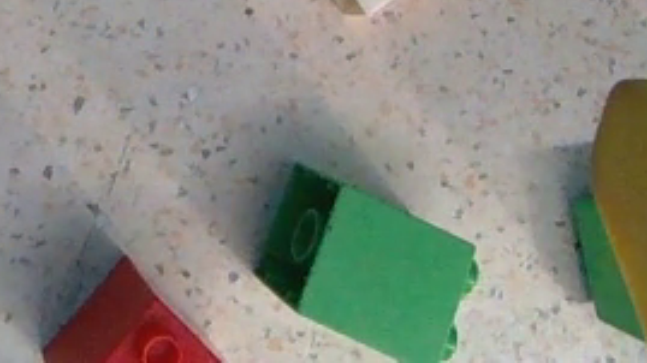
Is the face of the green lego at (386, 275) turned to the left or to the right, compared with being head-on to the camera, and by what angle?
right by 25 degrees
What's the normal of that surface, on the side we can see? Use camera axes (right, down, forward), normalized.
(0.36, 0.16, -0.92)
